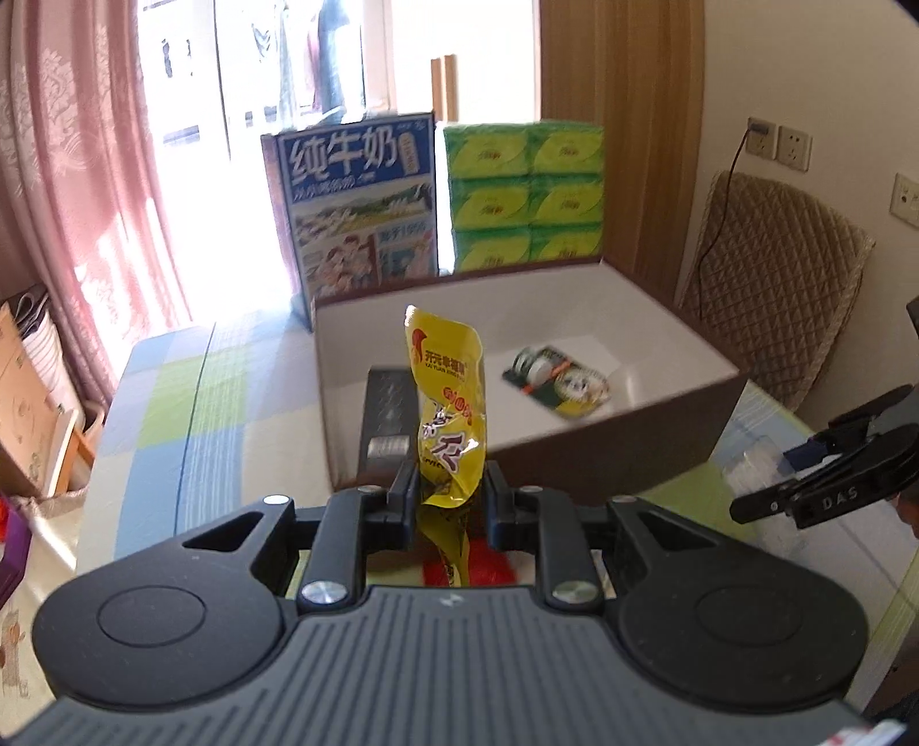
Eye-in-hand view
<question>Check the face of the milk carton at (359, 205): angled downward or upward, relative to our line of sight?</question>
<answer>Downward</answer>
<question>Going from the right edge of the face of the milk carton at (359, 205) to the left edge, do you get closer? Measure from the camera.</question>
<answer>Yes</answer>
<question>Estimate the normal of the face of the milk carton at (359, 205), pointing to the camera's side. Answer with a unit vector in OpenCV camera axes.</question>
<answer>x=0.60, y=0.49, z=-0.64</answer>
